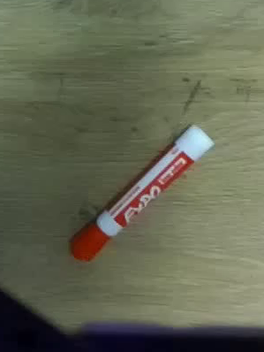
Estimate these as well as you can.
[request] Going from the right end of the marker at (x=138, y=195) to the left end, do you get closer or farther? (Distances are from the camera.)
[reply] farther
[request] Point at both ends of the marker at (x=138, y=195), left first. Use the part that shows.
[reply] (x=73, y=257) and (x=205, y=131)
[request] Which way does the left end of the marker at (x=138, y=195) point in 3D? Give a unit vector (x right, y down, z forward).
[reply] [-0.70, 0.70, 0.13]
